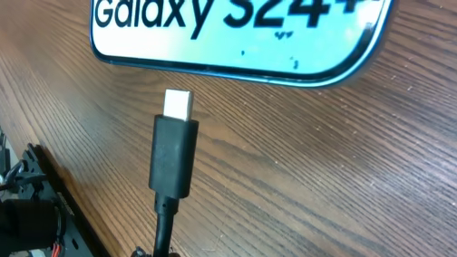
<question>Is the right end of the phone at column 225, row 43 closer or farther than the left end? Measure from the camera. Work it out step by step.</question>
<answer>Ends: right column 381, row 53; left column 90, row 36
Axis, left to right (right, down, forward): [0.88, 0.23, -0.42]
Result: closer</answer>
